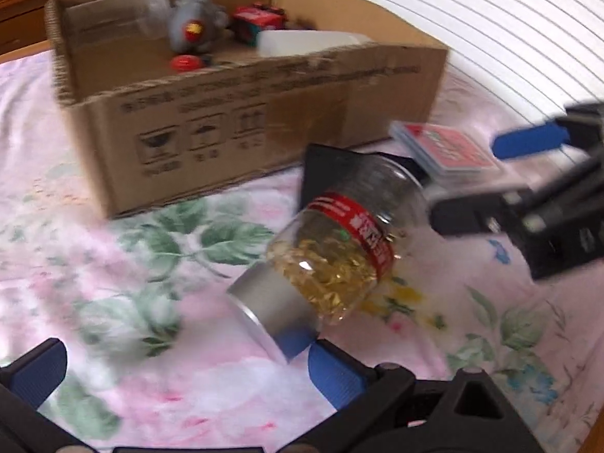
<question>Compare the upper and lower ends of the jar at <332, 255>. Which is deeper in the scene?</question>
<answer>the upper end</answer>
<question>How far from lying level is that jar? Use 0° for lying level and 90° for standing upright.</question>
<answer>13°</answer>
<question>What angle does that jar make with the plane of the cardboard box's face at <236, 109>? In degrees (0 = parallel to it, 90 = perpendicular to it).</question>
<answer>19°</answer>
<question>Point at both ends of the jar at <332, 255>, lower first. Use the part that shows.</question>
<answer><253, 336> and <406, 169></answer>
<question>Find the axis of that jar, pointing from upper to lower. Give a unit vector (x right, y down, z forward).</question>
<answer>(-0.65, 0.65, -0.40)</answer>
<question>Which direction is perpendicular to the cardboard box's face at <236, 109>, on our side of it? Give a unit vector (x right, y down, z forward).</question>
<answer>(0.51, 0.71, -0.49)</answer>
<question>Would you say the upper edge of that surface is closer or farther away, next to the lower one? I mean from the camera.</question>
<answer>closer</answer>
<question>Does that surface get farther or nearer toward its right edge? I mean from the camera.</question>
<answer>farther</answer>
